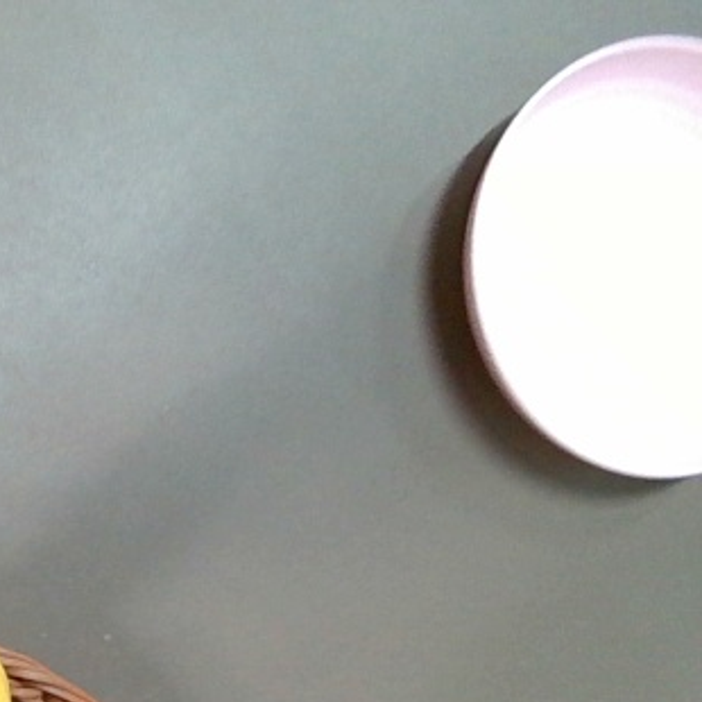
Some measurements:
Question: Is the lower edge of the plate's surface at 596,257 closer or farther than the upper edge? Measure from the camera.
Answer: Closer.

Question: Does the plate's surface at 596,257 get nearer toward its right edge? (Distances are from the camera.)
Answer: No.

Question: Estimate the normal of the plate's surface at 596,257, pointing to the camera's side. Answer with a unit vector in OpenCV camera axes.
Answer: (0.52, -0.15, -0.84)

